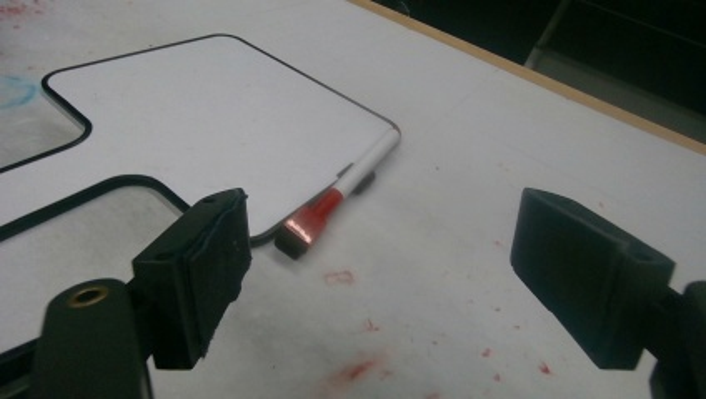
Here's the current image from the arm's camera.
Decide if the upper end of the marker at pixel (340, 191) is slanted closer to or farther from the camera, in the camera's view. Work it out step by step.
Ends: upper (398, 131); lower (281, 250)
Axis, lower to upper (right, down, forward): (0.47, -0.52, 0.71)
Result: farther from the camera
